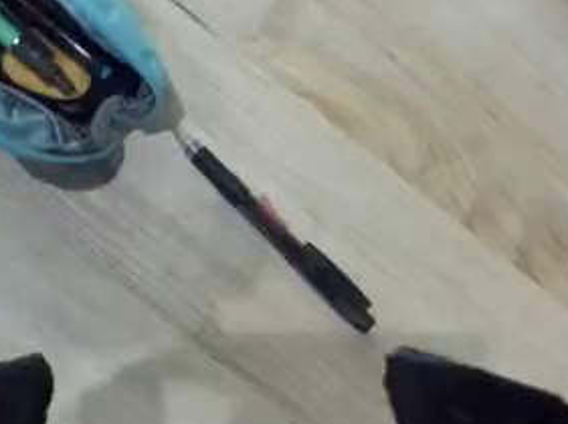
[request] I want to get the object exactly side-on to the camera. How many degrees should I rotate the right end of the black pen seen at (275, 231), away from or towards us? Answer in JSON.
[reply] {"turn": "towards", "degrees": 1}
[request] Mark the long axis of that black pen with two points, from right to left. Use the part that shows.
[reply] (374, 326) and (176, 134)
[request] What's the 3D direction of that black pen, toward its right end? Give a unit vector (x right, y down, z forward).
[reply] x=0.72, y=0.69, z=0.00
